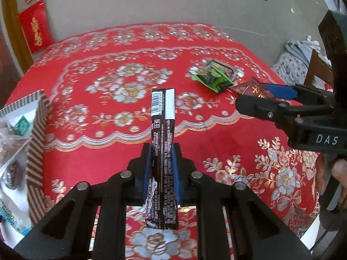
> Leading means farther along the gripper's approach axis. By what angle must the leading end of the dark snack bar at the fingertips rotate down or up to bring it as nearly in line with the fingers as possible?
turn it 43 deg down
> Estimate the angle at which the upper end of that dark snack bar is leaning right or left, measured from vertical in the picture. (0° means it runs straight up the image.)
1 deg right
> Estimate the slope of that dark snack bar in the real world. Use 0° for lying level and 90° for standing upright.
8 deg
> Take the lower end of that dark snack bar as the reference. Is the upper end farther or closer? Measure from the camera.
farther
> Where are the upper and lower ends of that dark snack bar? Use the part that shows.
x=162, y=88 and x=159, y=229
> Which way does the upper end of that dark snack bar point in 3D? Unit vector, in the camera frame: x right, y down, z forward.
(-0.02, -0.91, 0.42)
